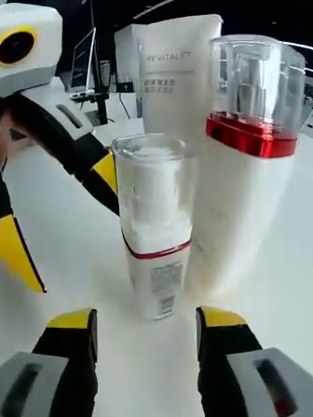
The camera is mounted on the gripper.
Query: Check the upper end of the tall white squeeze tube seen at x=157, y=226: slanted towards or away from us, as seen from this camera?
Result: Towards us
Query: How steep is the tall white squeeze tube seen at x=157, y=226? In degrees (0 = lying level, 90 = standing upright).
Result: 87 degrees
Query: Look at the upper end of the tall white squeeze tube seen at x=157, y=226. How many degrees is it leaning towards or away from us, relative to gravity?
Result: Away from us by 3 degrees
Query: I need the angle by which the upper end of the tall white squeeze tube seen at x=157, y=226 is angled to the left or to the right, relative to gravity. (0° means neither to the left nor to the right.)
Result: To the left by 1 degree
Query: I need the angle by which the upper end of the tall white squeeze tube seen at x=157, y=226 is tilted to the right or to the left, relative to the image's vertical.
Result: To the left by 2 degrees
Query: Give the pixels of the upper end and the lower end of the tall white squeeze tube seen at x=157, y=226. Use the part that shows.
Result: x=153, y=134 and x=160, y=319
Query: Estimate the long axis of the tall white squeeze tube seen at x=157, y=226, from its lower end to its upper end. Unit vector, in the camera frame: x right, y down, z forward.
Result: (-0.04, -0.83, -0.56)
